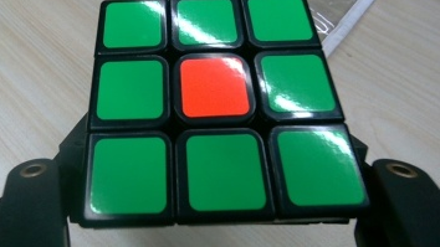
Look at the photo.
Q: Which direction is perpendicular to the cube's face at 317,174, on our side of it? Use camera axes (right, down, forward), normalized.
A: [0.12, -0.34, -0.93]
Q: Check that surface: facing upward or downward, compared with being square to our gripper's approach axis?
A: Up
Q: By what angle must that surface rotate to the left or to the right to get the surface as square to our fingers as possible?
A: Turn it 2° right
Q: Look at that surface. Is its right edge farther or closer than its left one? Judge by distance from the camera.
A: Farther
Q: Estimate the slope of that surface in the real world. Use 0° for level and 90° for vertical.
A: 4°
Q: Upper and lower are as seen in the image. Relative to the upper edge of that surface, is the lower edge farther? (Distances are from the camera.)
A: Nope
